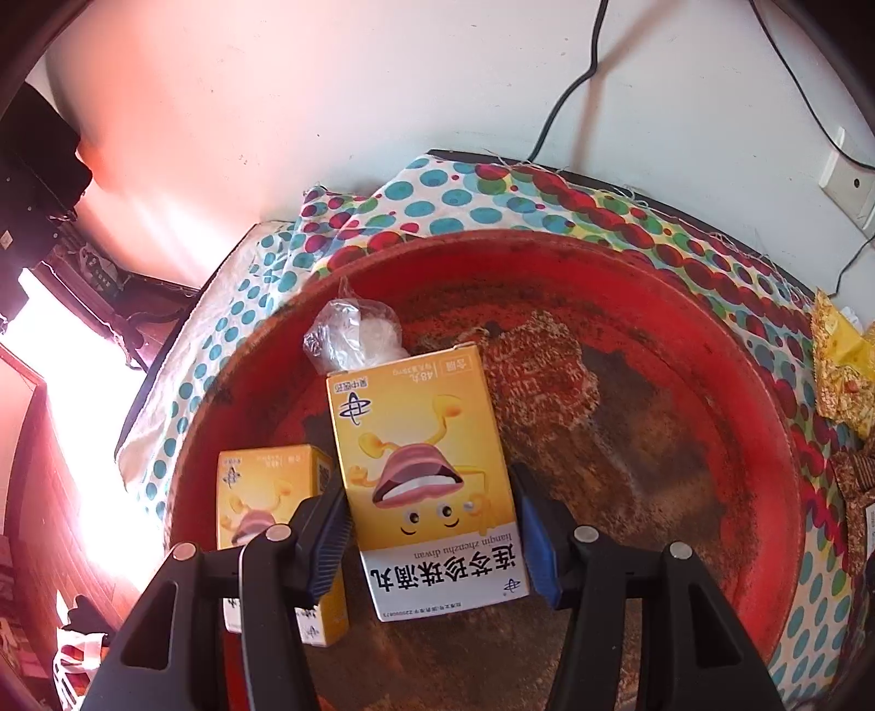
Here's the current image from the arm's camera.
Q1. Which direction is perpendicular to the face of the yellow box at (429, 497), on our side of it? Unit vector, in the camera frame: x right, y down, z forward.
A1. x=-0.07, y=-0.27, z=-0.96

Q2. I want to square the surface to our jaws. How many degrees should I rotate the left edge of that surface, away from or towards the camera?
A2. turn it 6° towards the camera

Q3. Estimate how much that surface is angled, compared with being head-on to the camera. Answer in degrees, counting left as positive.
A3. 5

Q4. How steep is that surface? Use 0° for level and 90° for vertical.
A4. 14°

